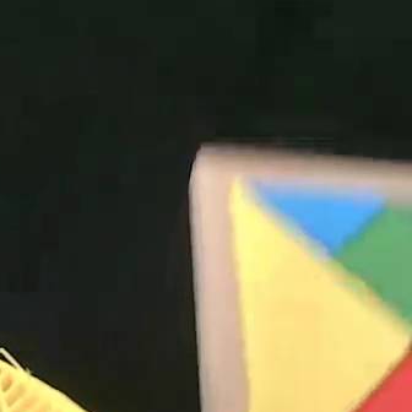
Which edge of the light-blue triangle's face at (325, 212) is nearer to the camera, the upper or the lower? The lower edge
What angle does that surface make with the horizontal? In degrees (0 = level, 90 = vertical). 2°
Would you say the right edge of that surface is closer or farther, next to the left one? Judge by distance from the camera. Farther
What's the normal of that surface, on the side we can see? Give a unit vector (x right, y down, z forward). x=0.31, y=-0.39, z=-0.87
